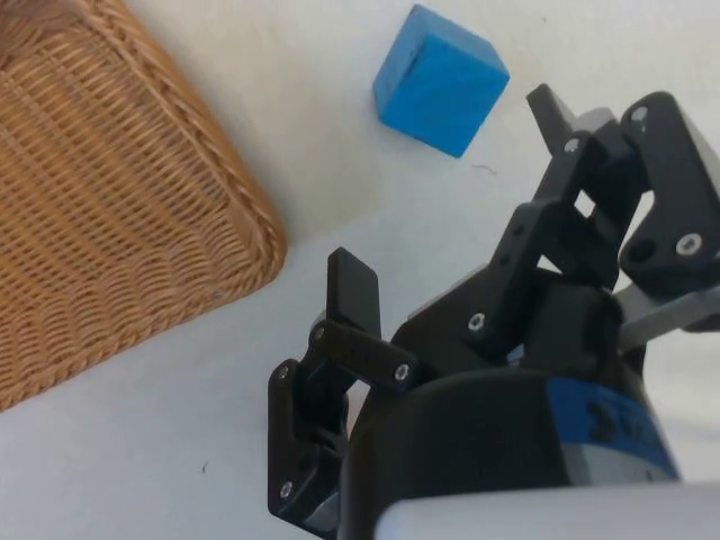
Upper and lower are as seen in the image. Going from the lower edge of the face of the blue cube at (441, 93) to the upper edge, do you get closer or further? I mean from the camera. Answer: closer
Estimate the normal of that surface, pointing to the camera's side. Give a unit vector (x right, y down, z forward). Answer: x=0.06, y=0.58, z=-0.82
